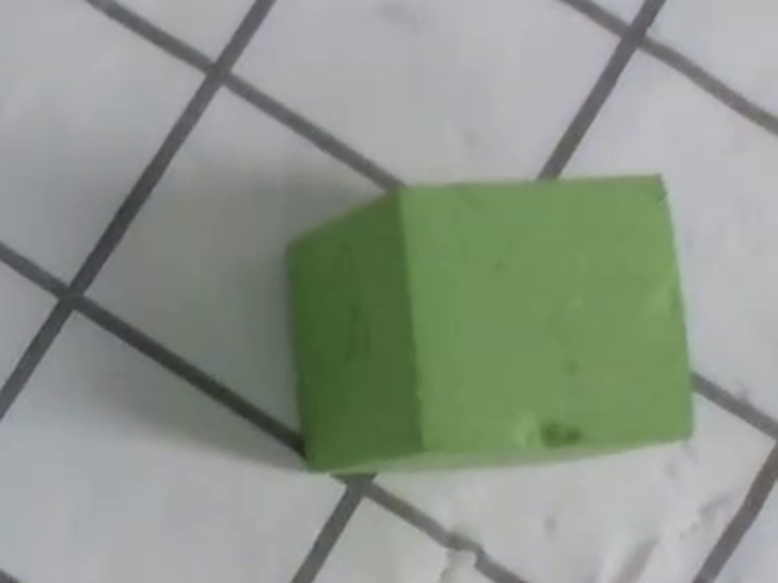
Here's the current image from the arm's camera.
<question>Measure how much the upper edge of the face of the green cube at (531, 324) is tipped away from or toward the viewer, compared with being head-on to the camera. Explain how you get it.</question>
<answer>Normal (right, down, forward): [0.42, -0.20, -0.89]
Result: away by 12 degrees</answer>
